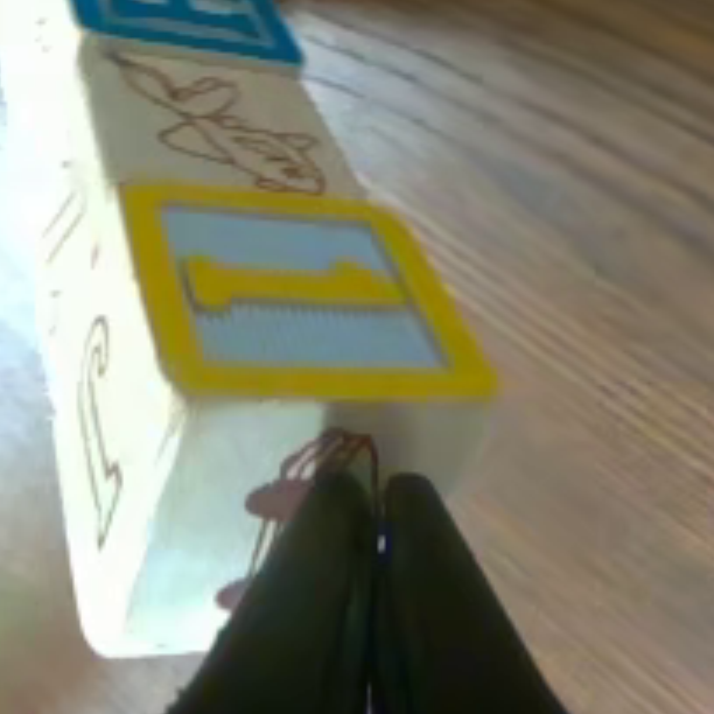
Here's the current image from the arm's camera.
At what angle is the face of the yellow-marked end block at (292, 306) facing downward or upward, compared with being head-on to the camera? 51° up.
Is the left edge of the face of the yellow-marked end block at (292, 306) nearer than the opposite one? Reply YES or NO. YES
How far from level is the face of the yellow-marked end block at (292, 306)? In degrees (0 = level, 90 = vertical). 85°.
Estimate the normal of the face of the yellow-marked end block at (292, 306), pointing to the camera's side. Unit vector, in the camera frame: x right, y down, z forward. x=0.23, y=-0.74, z=-0.64
